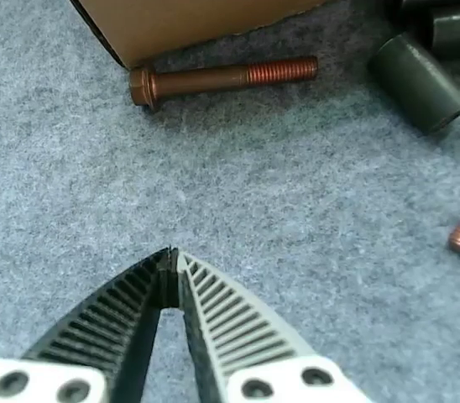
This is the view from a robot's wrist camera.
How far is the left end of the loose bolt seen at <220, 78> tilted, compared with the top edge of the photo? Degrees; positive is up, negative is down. -7
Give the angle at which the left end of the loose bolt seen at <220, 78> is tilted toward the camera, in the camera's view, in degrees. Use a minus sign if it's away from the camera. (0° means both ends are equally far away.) 1
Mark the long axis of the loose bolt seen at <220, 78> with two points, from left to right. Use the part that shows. <129, 89> and <317, 66>
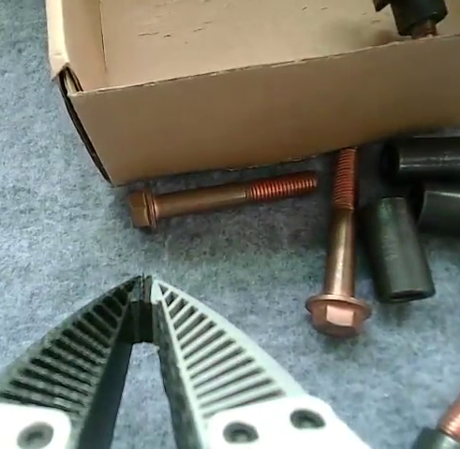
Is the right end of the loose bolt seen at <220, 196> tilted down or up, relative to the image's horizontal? up
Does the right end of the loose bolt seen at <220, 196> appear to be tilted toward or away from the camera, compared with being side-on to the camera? away from the camera
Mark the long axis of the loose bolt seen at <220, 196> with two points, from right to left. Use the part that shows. <317, 181> and <130, 211>
